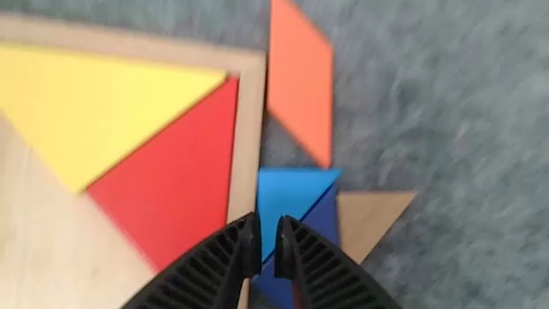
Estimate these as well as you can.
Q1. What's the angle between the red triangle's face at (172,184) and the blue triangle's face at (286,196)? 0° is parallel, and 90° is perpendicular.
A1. 5°

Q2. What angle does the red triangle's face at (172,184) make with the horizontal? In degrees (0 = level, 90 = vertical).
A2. 1°

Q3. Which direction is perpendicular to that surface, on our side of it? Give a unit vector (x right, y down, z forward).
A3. [0.16, -0.17, -0.97]

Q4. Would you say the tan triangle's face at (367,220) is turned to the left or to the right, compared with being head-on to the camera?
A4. Right

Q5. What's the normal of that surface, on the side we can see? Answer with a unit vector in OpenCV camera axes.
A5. [0.17, -0.12, -0.98]

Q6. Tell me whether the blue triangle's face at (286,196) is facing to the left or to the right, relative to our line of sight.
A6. Right

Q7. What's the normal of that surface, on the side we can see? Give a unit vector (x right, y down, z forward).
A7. [0.14, -0.08, -0.99]

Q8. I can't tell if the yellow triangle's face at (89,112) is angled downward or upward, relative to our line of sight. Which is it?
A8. Up

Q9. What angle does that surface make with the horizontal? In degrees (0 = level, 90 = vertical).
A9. 3°

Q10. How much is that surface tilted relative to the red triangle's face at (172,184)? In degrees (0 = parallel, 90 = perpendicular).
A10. 2°

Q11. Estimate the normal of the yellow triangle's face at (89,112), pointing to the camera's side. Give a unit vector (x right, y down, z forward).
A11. [0.12, -0.18, -0.98]

